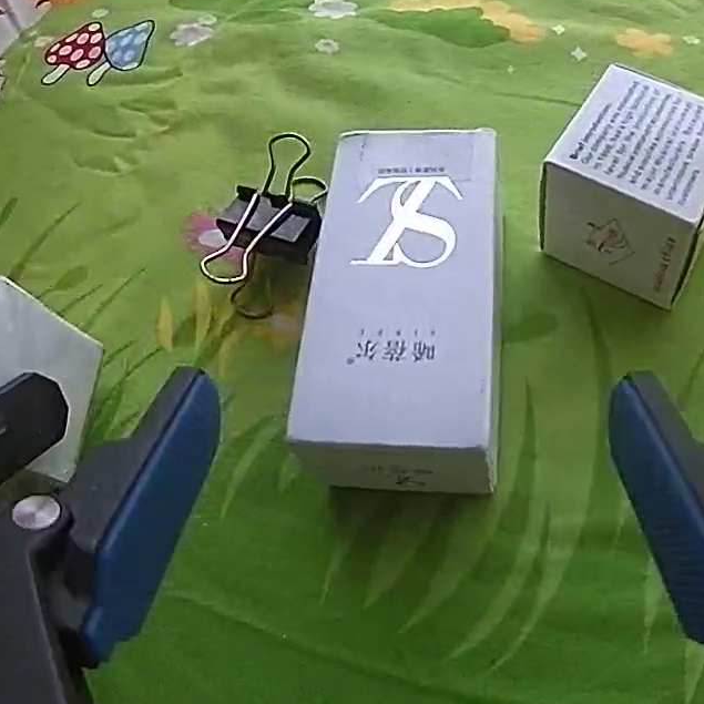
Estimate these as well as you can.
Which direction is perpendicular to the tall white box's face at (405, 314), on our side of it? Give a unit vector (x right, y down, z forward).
x=-0.22, y=-0.40, z=-0.89
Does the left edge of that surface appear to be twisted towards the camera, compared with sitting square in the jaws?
no
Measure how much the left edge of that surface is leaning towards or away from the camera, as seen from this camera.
10 degrees away from the camera
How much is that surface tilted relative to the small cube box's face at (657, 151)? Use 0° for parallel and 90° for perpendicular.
1 degree
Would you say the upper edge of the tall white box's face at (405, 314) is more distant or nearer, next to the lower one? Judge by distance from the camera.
more distant
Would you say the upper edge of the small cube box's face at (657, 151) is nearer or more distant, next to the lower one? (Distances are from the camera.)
more distant
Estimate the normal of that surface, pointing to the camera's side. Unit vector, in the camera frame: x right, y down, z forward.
x=-0.23, y=-0.42, z=-0.88
